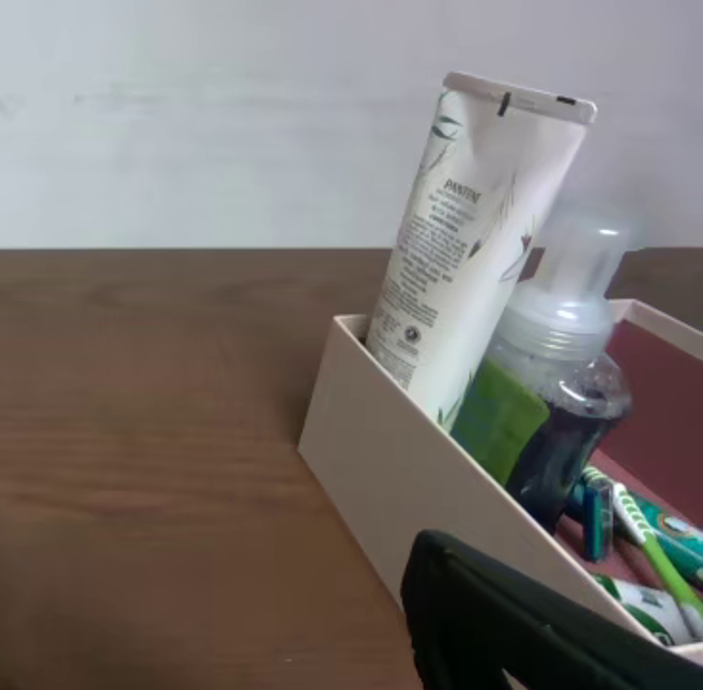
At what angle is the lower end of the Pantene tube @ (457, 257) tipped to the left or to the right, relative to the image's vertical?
left by 18°
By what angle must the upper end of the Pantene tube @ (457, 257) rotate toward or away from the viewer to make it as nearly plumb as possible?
turn it toward the viewer by 9°
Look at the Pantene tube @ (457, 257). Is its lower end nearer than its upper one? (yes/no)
no
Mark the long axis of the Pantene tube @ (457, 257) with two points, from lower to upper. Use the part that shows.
(407, 414) and (514, 78)
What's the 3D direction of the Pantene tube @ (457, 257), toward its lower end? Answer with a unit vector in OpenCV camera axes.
x=-0.23, y=0.92, z=0.33
